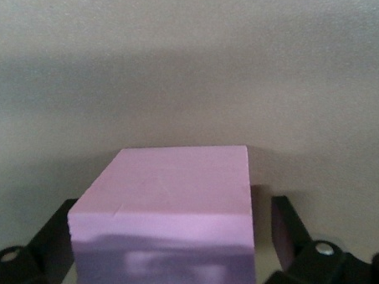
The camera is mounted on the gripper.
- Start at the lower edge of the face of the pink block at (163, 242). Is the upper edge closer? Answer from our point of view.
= yes
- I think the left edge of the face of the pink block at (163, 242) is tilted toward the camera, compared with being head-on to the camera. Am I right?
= no
